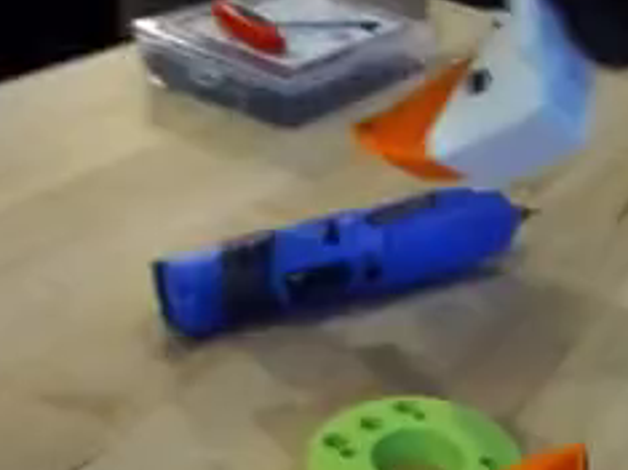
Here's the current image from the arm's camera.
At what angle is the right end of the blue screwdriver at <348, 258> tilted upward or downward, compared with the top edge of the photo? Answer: Up by 14°
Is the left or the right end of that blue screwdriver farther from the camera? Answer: Right
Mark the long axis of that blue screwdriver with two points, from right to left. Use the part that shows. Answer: <525, 215> and <158, 305>
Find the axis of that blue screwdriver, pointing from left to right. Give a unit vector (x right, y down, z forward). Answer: [0.91, -0.23, 0.35]
